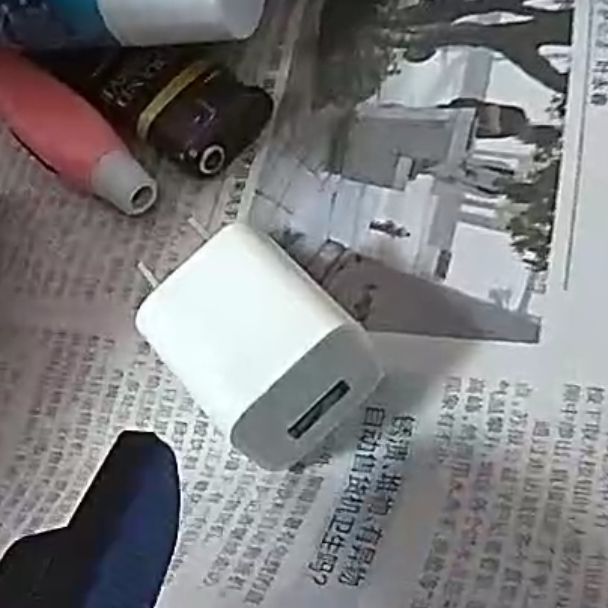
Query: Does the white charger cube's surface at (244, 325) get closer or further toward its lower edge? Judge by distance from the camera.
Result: Closer
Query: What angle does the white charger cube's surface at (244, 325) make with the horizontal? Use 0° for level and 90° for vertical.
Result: 1 deg
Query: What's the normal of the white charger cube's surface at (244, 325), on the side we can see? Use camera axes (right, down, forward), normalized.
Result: x=-0.31, y=-0.41, z=-0.86
